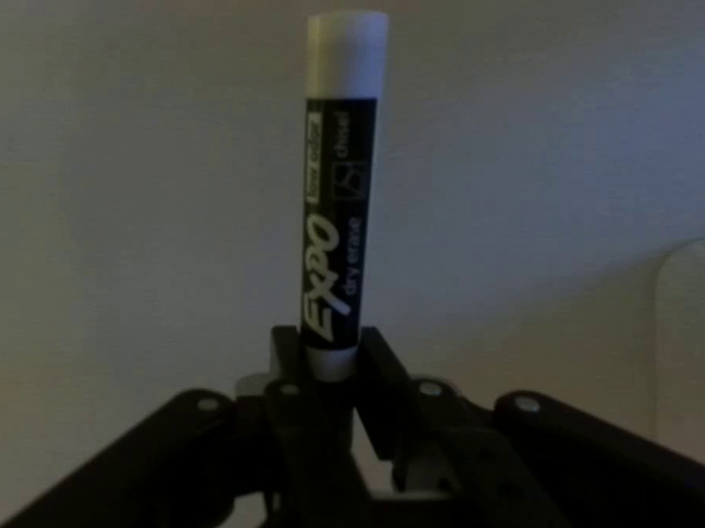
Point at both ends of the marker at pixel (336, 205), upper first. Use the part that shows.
(348, 11) and (326, 381)
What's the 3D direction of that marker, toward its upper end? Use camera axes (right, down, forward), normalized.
x=0.06, y=-0.93, z=-0.35
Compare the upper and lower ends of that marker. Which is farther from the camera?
Lower.
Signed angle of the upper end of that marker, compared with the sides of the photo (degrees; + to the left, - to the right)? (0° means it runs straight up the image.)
-3
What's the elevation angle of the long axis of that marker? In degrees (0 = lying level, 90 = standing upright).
5°.
